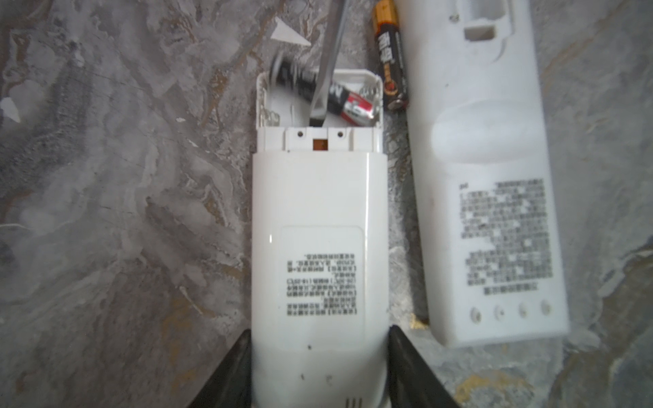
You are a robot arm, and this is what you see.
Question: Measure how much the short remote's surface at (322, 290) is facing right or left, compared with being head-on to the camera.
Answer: right by 3 degrees

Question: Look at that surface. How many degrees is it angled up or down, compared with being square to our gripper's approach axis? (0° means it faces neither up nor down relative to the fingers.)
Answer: up by 30 degrees

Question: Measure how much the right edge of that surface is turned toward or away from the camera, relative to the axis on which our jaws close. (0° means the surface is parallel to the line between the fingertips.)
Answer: away by 2 degrees

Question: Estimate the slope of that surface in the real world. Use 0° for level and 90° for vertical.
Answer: 2 degrees

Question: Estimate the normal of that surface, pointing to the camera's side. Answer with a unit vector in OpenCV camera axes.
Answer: (0.07, -0.08, -0.99)

